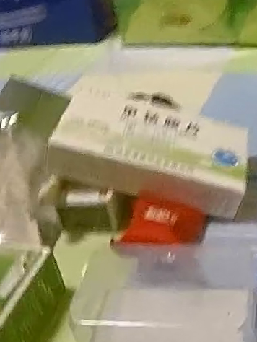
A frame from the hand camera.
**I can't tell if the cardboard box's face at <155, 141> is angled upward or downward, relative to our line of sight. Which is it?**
Up.

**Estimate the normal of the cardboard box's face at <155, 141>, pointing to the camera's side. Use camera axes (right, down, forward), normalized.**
x=0.16, y=-0.76, z=-0.63

